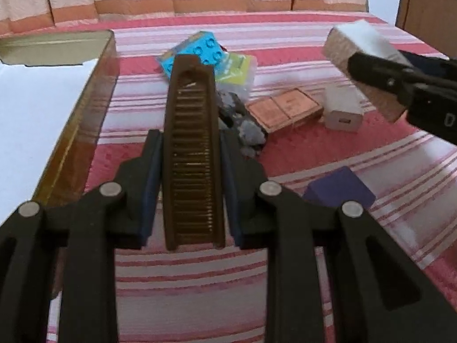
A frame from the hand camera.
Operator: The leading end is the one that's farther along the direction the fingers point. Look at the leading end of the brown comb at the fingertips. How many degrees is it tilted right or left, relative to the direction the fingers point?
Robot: Left by 1°.
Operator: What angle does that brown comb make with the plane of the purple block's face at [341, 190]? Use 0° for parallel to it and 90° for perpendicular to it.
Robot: 20°.
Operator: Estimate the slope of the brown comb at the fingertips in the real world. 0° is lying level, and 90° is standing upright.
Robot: 20°.
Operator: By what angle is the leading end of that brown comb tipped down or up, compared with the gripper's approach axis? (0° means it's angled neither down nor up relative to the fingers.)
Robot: Up by 33°.
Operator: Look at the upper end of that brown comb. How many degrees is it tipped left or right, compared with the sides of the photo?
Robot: Left by 2°.
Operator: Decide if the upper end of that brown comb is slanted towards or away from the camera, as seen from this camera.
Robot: Away.
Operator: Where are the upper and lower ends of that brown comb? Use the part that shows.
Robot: [189, 53] and [194, 250]
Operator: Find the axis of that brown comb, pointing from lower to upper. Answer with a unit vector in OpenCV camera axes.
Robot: (-0.09, -0.94, 0.34)
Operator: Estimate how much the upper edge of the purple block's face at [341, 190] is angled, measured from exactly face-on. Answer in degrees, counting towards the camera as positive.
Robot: -40
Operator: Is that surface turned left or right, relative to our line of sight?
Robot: Right.
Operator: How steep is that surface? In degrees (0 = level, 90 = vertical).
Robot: 1°.
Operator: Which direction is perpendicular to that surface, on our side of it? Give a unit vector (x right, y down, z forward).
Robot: (0.08, -0.64, -0.76)
